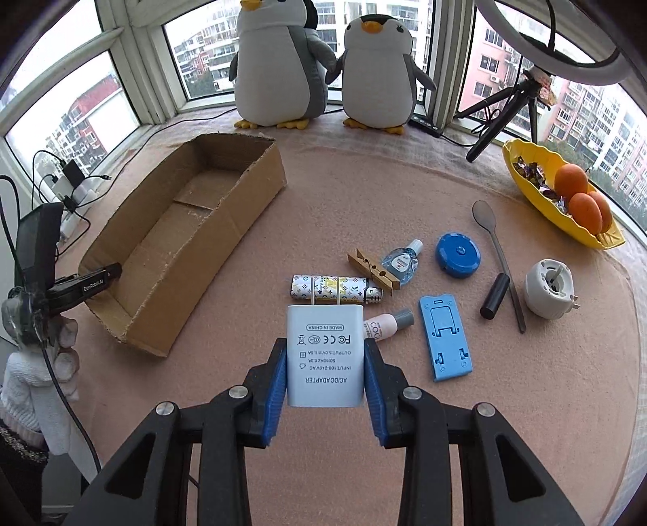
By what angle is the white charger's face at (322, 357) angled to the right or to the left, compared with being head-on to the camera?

0 degrees

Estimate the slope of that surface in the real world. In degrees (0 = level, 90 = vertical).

11 degrees

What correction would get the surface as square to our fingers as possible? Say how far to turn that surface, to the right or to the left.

turn it to the left by 1 degree

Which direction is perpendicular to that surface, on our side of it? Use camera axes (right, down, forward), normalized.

x=0.01, y=-0.37, z=-0.93

